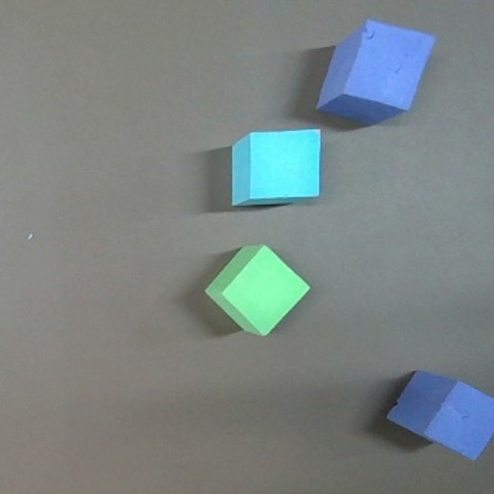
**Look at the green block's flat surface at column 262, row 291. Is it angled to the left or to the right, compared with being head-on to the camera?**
right

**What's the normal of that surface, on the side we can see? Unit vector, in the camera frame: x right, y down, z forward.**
(0.30, -0.03, -0.95)

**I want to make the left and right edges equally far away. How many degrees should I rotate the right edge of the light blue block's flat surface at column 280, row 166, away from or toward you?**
turn it 19 deg toward me

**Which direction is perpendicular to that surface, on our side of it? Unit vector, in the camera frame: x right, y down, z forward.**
(0.29, -0.01, -0.96)

